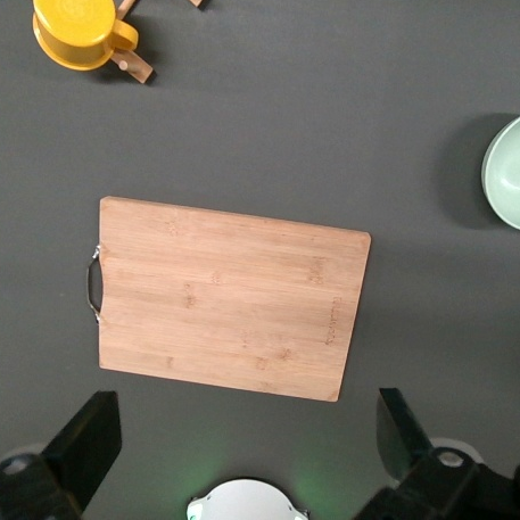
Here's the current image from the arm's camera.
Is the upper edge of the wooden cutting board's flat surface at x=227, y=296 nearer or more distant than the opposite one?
nearer

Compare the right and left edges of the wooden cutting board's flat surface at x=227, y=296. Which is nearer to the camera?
the right edge

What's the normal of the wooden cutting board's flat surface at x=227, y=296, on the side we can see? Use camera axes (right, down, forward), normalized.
[-0.09, 0.32, -0.94]

